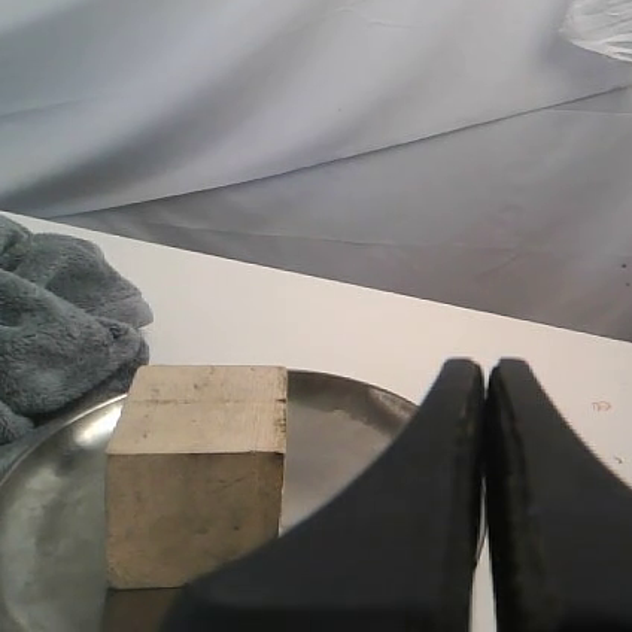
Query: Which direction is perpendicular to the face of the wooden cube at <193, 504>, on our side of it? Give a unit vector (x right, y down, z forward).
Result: [-0.02, 0.42, -0.91]
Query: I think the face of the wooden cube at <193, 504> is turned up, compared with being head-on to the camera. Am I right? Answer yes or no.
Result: No
